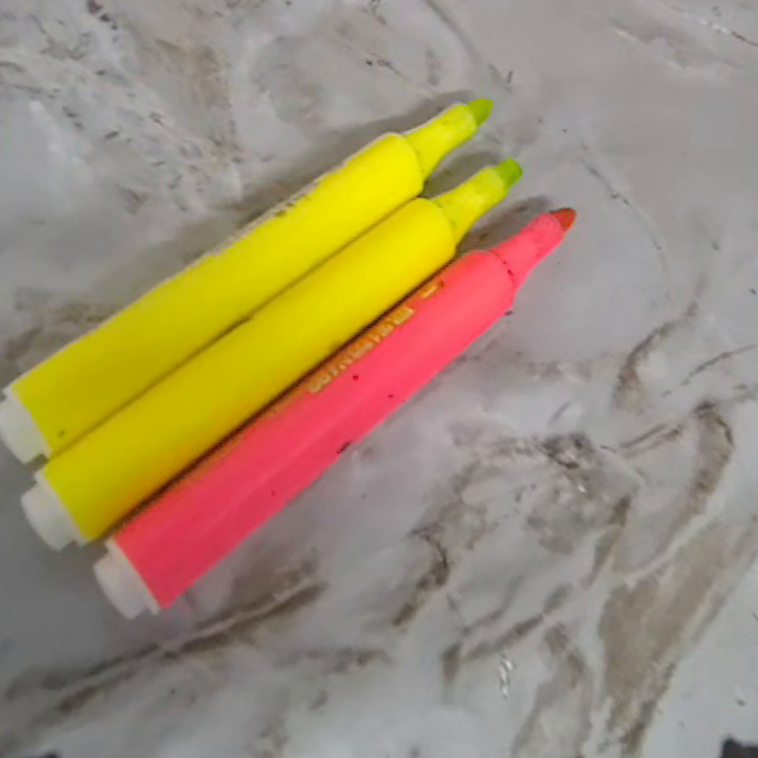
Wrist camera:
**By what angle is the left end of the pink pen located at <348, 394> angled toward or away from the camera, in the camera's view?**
toward by 18 deg

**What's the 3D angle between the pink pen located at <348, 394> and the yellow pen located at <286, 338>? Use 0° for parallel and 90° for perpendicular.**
0 deg

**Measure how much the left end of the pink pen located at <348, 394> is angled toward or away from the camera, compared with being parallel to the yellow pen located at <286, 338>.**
0 deg

